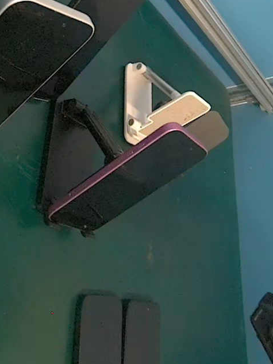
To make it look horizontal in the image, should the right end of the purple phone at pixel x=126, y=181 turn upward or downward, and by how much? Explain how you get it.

Ends: right x=198, y=136; left x=52, y=228
Result: Turn it 32 deg downward.

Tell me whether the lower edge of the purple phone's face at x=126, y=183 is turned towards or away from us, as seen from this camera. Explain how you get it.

Normal (right, down, forward): [0.26, 0.83, -0.49]
Result: Away from us.

